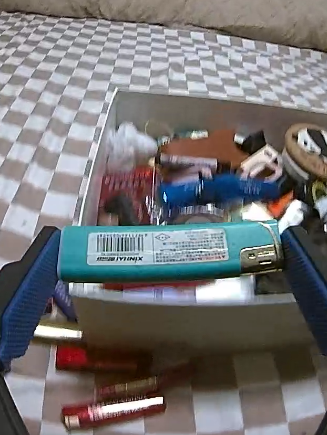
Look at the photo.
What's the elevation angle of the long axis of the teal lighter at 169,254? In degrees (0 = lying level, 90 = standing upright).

6°.

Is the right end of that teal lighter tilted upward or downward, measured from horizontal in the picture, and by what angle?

4° up.

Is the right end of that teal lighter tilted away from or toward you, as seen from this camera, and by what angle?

5° away.

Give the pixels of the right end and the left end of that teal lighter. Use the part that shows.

281,242 and 56,257

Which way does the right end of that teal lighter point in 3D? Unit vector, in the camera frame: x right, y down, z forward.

(1.00, -0.05, 0.07)

